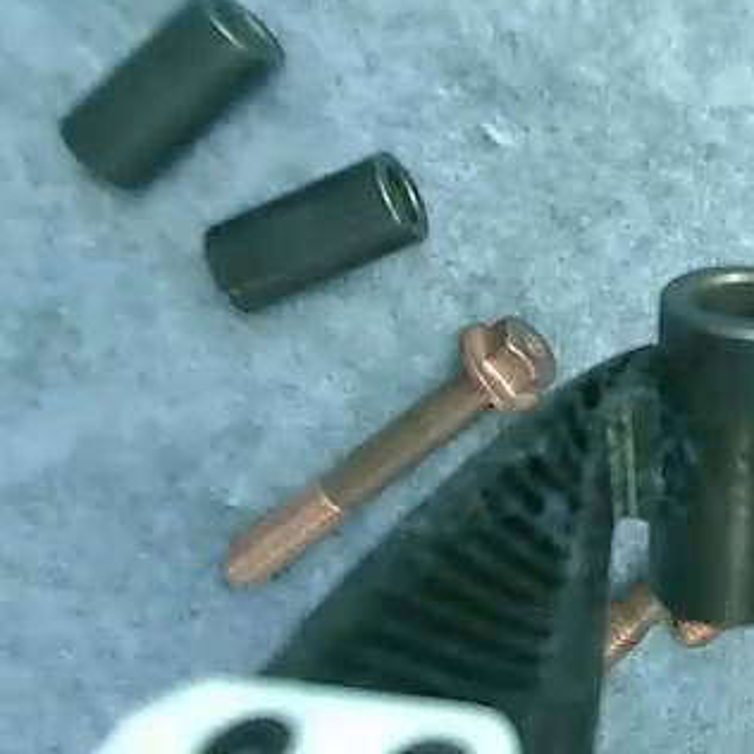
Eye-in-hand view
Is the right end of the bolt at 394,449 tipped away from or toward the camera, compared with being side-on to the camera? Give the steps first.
Ends: right 541,336; left 227,578
Axis, left to right (right, down, forward): [0.66, -0.54, -0.51]
Result: Toward the camera.
